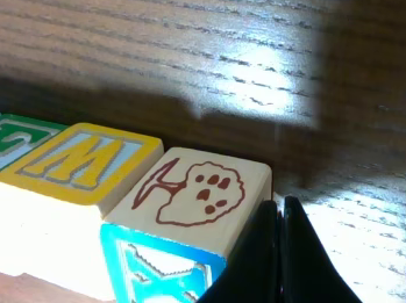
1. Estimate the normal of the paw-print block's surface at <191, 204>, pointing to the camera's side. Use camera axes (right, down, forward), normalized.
[-0.09, -0.77, -0.63]
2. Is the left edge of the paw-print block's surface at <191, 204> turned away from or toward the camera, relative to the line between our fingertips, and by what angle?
0 degrees
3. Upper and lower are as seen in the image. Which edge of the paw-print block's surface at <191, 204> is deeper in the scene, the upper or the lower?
The upper edge
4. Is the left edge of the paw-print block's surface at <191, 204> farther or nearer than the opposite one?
Farther
